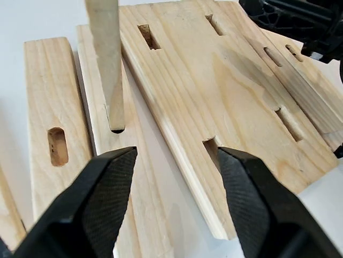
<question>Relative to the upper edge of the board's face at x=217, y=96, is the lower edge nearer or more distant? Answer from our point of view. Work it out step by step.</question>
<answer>Normal (right, down, forward): (0.18, -0.45, -0.88)
Result: Nearer</answer>
